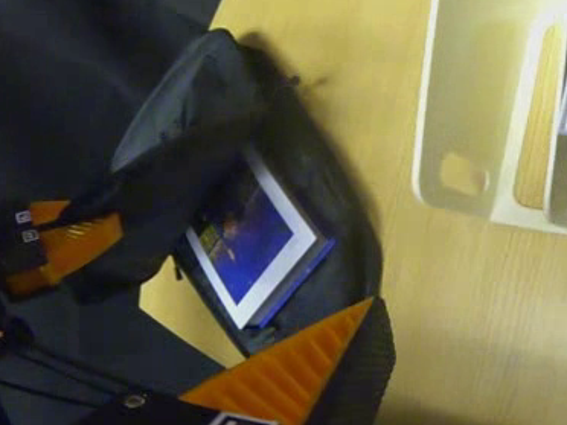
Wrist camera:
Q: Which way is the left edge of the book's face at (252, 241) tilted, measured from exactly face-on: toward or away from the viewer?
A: Away.
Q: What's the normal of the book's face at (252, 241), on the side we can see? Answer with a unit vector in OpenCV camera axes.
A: [-0.73, -0.06, -0.68]
